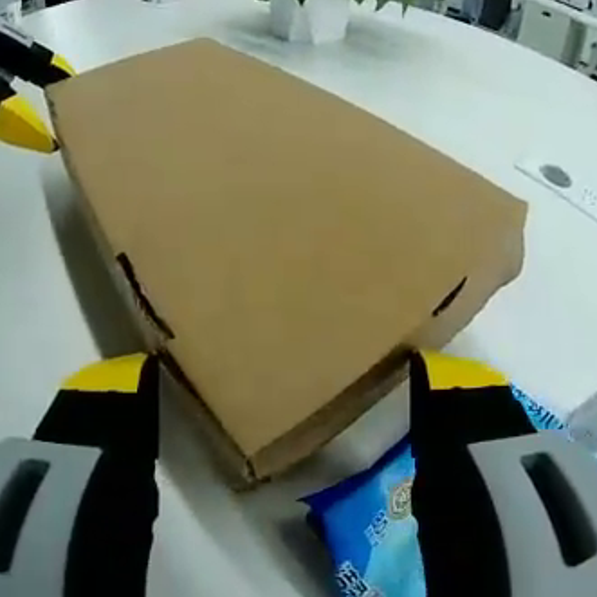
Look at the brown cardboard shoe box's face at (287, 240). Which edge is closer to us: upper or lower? lower
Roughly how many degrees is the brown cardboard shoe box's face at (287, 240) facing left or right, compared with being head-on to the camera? 1 degree right
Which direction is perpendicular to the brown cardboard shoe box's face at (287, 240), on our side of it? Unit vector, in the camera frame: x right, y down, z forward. (0.04, -0.57, -0.82)
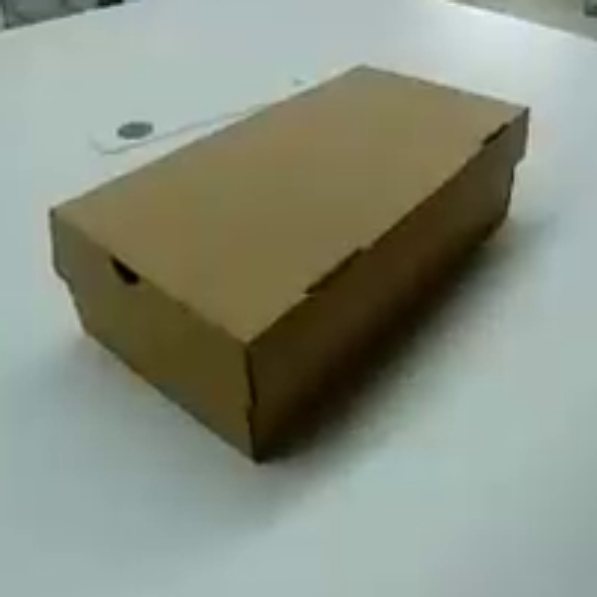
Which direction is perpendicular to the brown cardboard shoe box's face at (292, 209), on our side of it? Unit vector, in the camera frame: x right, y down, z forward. (-0.02, -0.76, -0.65)
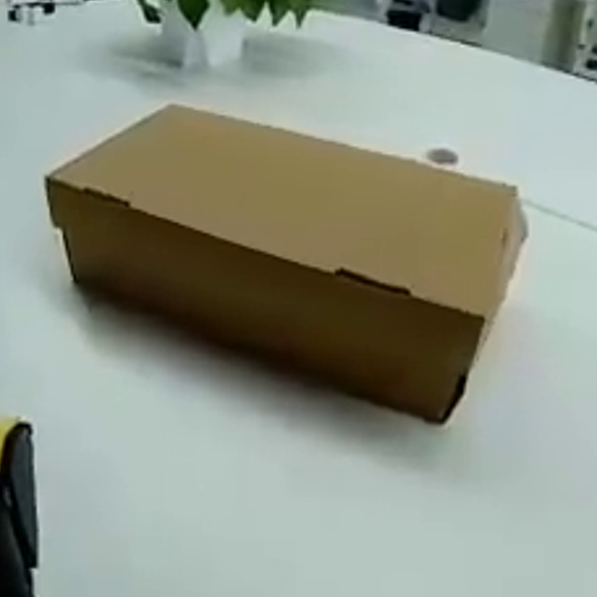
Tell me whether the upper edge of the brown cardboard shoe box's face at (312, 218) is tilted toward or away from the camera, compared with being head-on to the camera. away
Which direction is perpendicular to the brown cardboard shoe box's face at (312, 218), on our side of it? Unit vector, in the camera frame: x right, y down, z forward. (0.03, -0.75, -0.66)
